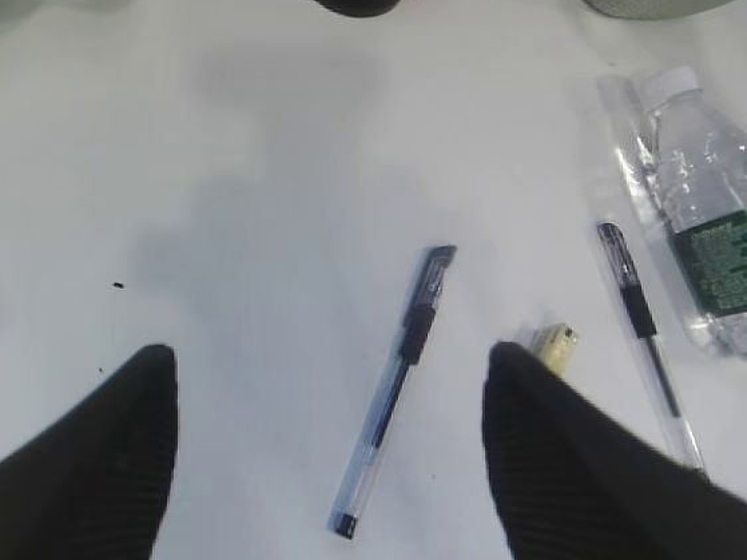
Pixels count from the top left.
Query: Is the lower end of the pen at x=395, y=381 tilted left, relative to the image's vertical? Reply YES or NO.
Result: YES
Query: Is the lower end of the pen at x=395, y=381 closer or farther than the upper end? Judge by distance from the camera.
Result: closer
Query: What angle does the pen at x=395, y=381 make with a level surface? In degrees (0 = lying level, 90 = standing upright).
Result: 4 deg
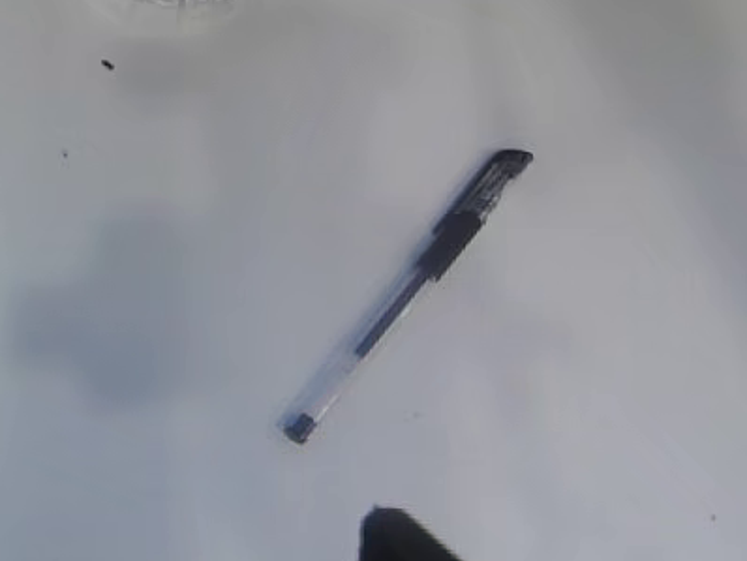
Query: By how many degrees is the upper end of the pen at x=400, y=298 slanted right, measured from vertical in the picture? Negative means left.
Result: 39
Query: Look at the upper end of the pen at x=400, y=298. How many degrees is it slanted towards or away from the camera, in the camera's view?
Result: 25 deg away
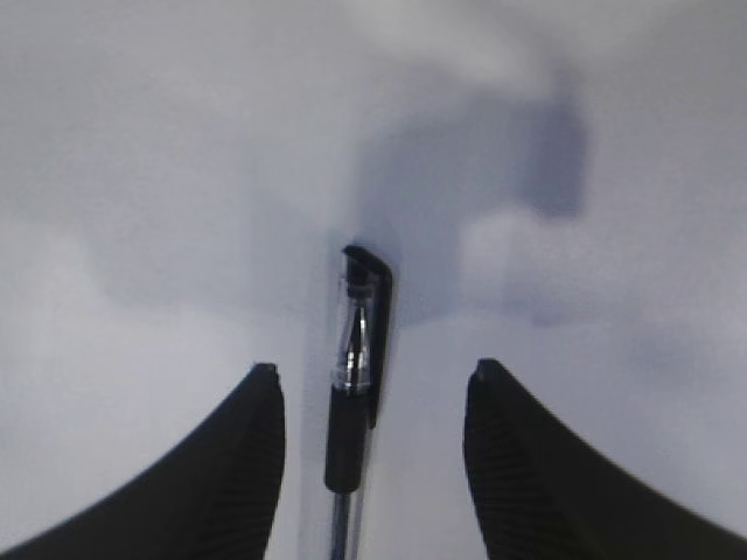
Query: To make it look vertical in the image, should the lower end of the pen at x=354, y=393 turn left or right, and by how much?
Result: turn it 7 deg right
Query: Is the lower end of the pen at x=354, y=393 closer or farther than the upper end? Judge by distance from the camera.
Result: farther
